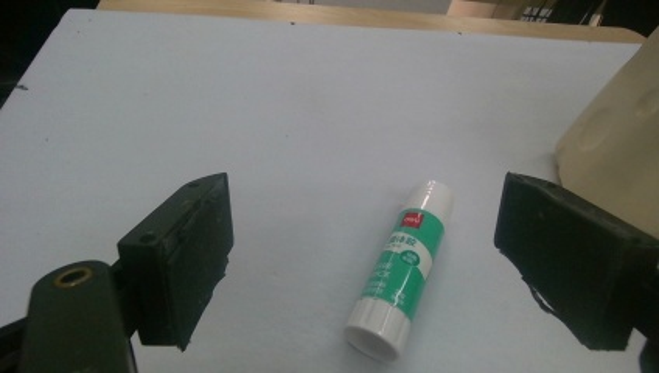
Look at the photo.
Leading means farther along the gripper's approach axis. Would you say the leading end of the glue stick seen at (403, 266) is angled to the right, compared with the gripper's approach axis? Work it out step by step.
Ends: upper (436, 182); lower (368, 355)
Axis, lower to upper (right, down, forward): [0.45, -0.63, 0.64]
Fingers: [0.00, -0.32, 0.95]
Result: yes
